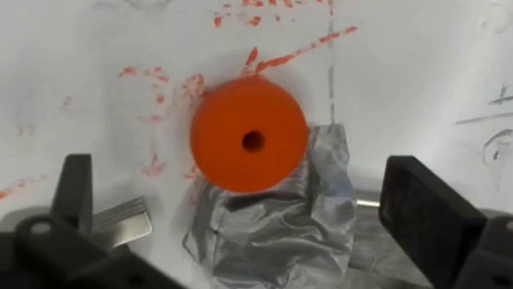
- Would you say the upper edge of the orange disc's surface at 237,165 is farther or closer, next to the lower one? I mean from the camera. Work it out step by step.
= Normal (right, down, forward): x=0.20, y=0.36, z=-0.91
Result: Closer.
